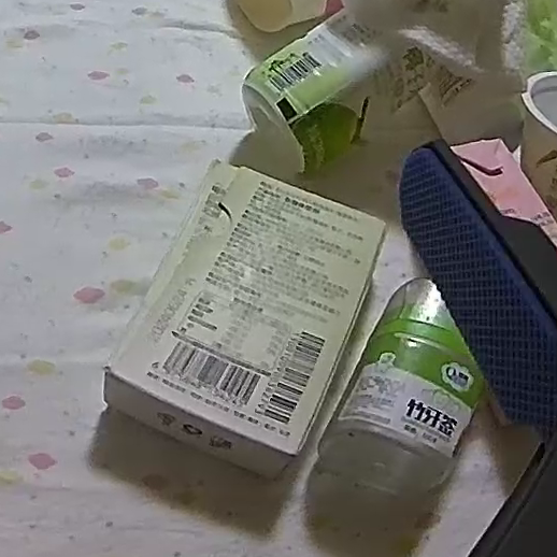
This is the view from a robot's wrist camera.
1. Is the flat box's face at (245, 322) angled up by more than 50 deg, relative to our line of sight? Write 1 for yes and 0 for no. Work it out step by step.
Normal (right, down, forward): x=0.21, y=-0.55, z=-0.81
Result: 0
